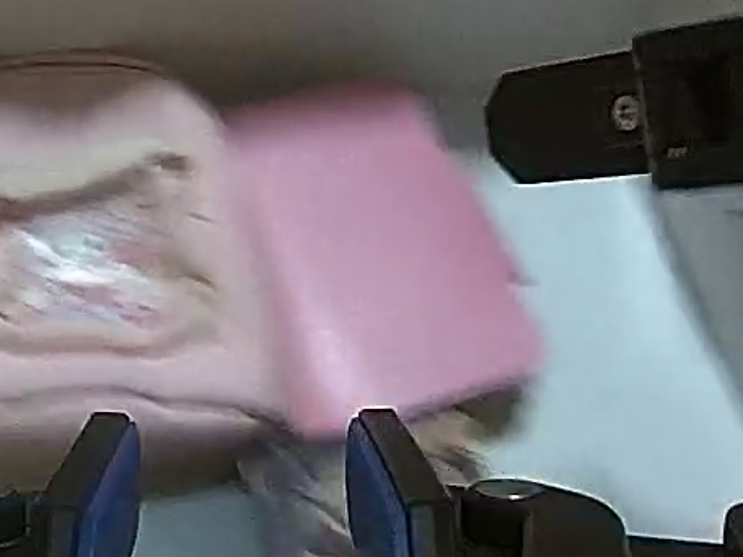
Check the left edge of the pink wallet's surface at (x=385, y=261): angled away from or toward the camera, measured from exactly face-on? Toward
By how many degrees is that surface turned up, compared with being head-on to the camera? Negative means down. 32
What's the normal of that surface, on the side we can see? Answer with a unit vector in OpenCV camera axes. [0.23, -0.51, -0.83]
